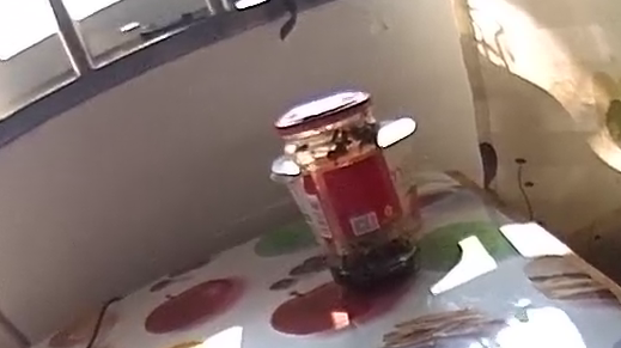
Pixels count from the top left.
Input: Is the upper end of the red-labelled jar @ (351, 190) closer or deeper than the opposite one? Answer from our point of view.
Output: Closer
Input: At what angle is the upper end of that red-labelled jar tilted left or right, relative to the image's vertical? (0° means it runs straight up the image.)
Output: 21° left
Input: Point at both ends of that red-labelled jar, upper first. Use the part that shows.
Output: (315, 99) and (386, 282)
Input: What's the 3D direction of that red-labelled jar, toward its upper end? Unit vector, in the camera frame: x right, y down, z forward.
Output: (-0.36, -0.91, -0.22)
